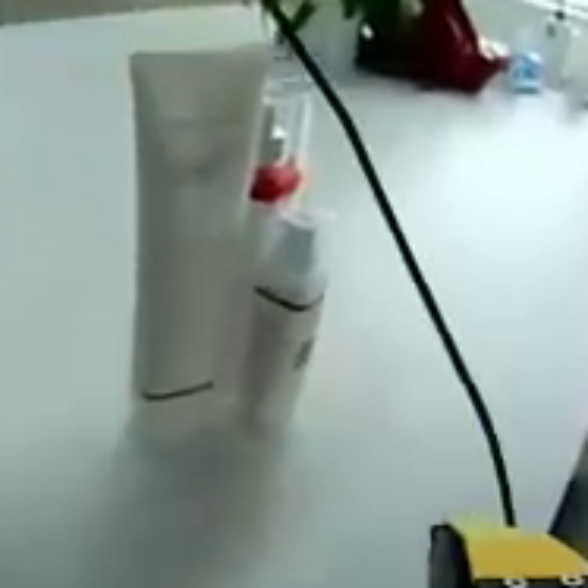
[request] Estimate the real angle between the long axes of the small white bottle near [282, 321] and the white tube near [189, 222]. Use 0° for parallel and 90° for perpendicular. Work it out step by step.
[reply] Ends: lower [259, 430]; upper [300, 211]
Axis, upper to lower (right, down, forward): (-0.16, 0.86, 0.49)
Other ends: upper [199, 40]; lower [171, 403]
Other axis, lower to upper: (0.15, -0.88, -0.46)
Result: 2°
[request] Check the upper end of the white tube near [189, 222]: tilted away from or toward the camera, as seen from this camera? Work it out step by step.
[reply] Ends: upper [199, 40]; lower [171, 403]
Axis, lower to upper (right, down, forward): (0.15, -0.88, -0.46)
Result: toward the camera
